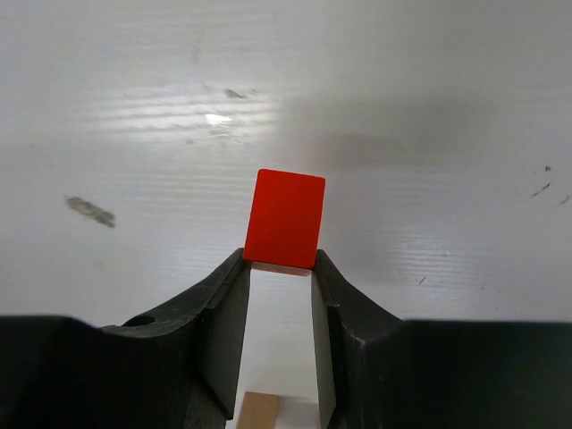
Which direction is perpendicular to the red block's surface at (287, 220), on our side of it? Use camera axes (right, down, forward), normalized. [-0.09, -0.10, -0.99]
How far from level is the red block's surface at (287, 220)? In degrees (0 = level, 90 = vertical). 26 degrees.
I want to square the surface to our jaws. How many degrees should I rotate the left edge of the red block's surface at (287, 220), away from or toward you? Turn it 3 degrees toward me.
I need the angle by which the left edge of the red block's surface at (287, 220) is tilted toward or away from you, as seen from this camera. 5 degrees away.
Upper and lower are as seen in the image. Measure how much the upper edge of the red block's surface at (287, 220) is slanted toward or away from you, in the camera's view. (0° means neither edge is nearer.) 5 degrees away.
